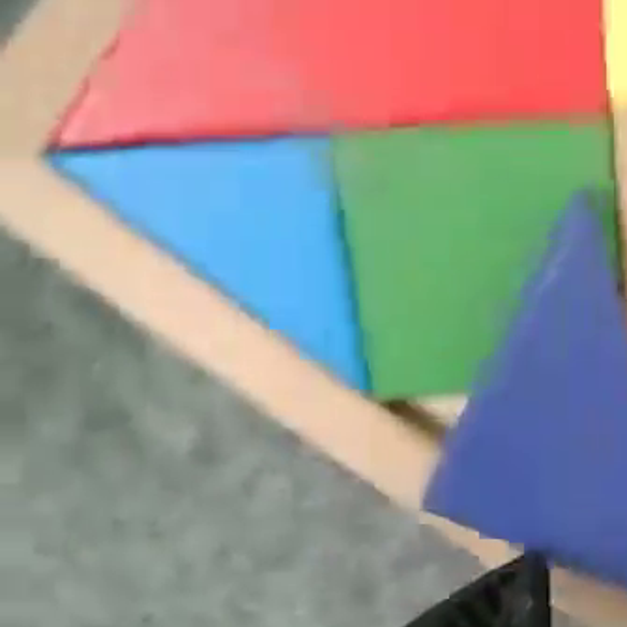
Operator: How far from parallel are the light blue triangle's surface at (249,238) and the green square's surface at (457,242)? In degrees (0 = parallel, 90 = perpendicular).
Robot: 2°.
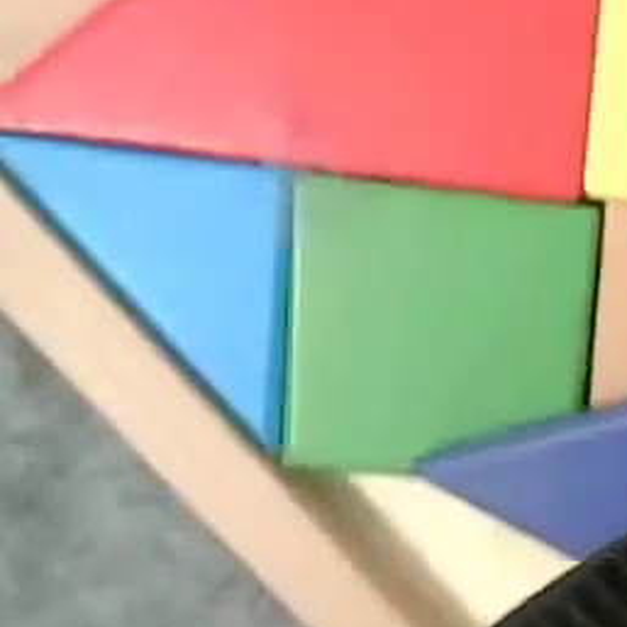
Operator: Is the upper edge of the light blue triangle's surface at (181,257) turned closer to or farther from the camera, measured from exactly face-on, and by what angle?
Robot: 7° closer to the camera.
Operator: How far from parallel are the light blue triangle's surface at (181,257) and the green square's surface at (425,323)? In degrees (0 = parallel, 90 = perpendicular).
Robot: 1°.
